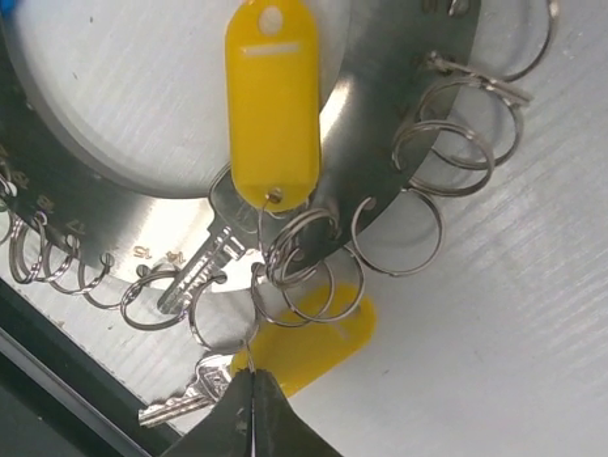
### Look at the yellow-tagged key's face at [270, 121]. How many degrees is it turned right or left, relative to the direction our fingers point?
left by 14°

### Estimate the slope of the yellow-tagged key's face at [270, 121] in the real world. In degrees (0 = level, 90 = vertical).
2°

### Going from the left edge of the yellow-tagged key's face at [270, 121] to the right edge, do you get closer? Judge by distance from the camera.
yes

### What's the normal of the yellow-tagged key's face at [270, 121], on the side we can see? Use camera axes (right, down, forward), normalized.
(-0.14, 0.22, -0.96)

